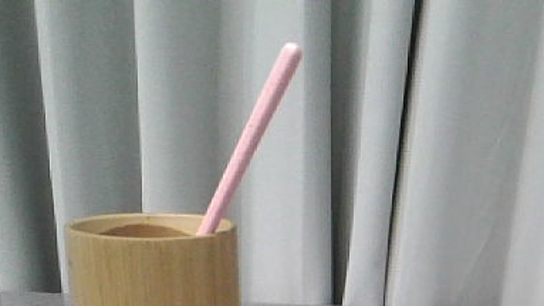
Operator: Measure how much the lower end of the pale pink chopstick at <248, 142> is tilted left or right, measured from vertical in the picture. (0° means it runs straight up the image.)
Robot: 26° left.
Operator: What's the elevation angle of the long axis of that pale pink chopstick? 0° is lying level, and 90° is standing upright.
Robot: 59°.
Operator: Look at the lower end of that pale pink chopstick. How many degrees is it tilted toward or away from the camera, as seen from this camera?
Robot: 18° away from the camera.
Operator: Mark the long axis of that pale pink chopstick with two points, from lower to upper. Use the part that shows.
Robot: <202, 236> and <296, 44>
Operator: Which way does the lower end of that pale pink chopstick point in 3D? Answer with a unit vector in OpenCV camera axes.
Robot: [-0.45, 0.84, 0.31]
